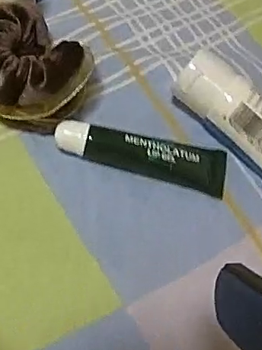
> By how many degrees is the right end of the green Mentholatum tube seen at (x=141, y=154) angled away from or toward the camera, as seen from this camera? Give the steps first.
Ends: right (x=228, y=177); left (x=54, y=131)
Axis, left to right (right, down, forward): [0.96, 0.25, 0.10]
Result: 6° away
